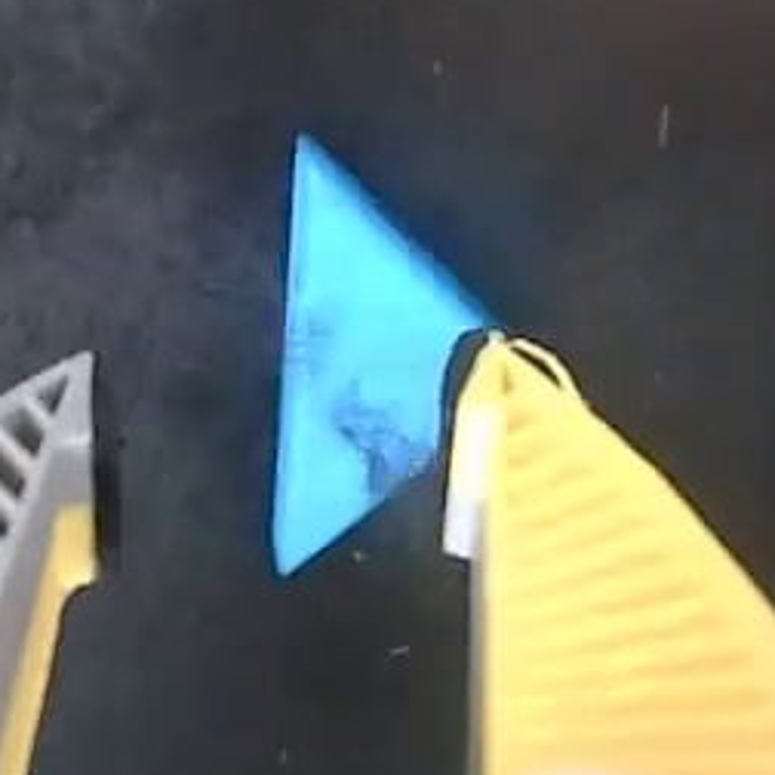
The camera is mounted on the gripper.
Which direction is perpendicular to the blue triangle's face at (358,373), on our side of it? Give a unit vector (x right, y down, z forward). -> (0.06, 0.55, -0.83)
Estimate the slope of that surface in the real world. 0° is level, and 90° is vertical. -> 4°
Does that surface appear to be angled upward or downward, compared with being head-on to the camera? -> downward
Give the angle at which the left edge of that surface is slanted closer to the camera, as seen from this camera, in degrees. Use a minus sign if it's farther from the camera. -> 3
